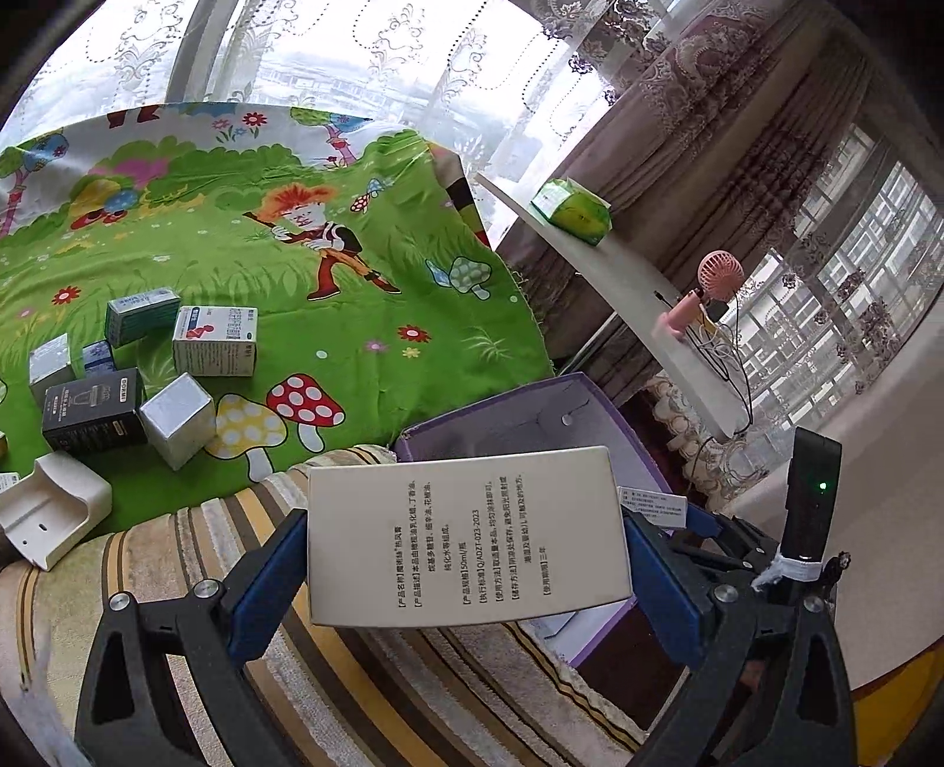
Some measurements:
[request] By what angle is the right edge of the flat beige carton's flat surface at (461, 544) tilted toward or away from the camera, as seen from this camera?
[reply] Away by 1 degree.
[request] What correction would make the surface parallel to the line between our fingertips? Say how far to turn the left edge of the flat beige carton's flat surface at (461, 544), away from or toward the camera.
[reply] 0 degrees.
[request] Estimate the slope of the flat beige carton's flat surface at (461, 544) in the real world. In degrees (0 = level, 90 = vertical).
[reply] 29 degrees.
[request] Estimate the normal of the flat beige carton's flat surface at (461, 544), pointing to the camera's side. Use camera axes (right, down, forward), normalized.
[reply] x=0.04, y=-0.48, z=-0.88
